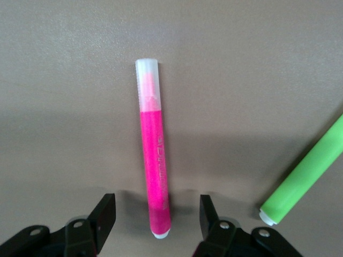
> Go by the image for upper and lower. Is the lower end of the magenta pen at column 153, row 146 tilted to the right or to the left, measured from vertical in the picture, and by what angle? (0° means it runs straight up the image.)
5° to the right
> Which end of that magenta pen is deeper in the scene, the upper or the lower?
The lower end
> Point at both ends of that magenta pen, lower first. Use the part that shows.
column 161, row 238 and column 145, row 58
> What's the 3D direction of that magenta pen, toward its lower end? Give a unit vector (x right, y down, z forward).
[0.08, 0.99, 0.12]
